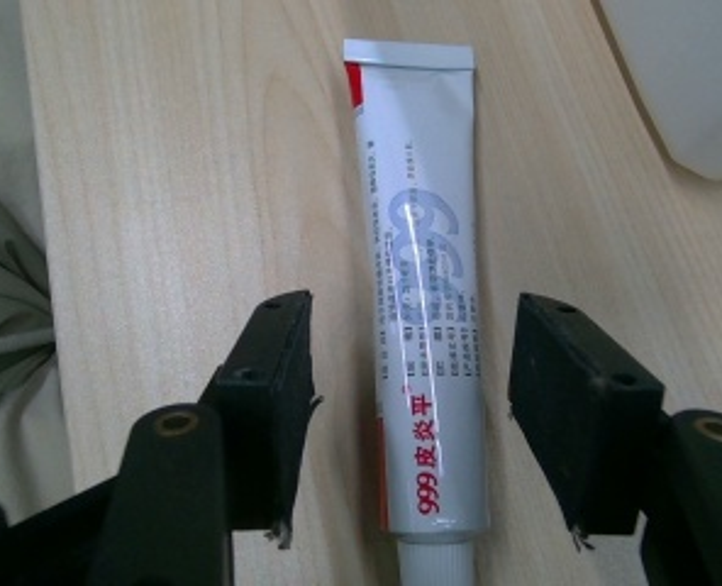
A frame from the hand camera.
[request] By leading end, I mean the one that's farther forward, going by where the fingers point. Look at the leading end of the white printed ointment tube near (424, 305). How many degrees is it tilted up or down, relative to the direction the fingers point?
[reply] 52° up.
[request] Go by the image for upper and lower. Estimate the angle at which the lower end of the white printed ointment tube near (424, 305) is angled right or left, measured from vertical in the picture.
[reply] 3° right.
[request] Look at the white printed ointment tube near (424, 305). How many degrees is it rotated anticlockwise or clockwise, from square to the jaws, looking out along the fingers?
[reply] 1° anticlockwise.
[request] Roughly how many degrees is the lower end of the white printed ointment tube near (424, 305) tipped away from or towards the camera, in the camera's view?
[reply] 24° towards the camera.
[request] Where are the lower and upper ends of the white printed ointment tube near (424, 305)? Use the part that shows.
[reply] (438, 584) and (410, 33)
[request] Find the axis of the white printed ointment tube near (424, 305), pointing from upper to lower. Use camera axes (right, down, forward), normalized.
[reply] [0.01, 0.94, -0.35]
